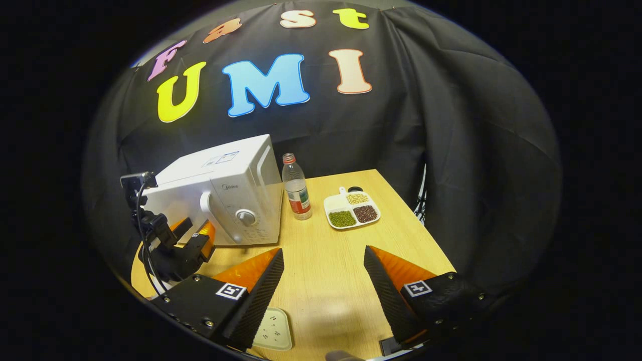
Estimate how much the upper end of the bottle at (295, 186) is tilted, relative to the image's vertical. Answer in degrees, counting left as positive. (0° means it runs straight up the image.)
15
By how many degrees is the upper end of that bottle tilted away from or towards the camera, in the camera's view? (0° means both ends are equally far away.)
towards the camera by 24°
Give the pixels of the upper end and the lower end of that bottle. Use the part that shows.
(286, 153) and (304, 219)
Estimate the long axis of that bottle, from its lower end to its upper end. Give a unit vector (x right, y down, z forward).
x=-0.15, y=-0.91, z=-0.37
